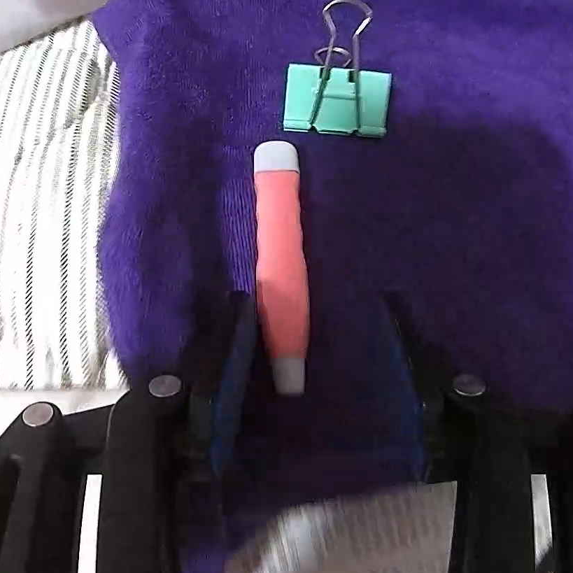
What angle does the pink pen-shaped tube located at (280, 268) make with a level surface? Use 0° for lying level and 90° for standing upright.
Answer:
0°
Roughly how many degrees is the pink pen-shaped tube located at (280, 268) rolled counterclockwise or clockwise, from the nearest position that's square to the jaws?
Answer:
6° counterclockwise
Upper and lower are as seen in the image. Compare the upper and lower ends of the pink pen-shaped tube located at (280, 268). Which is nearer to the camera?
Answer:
lower
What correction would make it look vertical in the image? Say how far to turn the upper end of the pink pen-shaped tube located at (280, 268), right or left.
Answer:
turn it 3° right
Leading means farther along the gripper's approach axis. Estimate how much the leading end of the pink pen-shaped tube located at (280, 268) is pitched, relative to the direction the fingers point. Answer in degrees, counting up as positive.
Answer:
47
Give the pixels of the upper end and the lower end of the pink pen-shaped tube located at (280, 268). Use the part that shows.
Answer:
(275, 141) and (288, 395)
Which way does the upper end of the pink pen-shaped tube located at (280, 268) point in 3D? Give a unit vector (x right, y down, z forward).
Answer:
x=-0.05, y=-0.96, z=0.27
